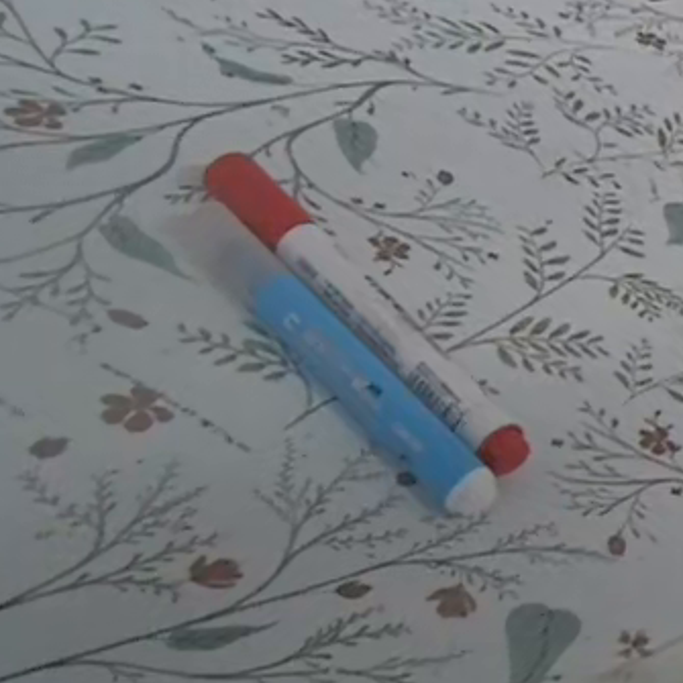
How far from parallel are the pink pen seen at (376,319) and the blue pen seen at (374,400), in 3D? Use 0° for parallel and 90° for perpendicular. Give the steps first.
Ends: right (521,464); left (215,159)
Axis, left to right (right, down, forward): x=0.53, y=0.60, z=-0.60
Other ends: upper (256,282); lower (484,510)
Other axis, lower to upper: x=-0.54, y=-0.60, z=0.58
Result: 1°
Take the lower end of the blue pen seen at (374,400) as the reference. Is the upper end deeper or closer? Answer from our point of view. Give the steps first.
Ends: upper (256,282); lower (484,510)
Axis, lower to upper (right, down, forward): x=-0.54, y=-0.60, z=0.58
Result: Deeper
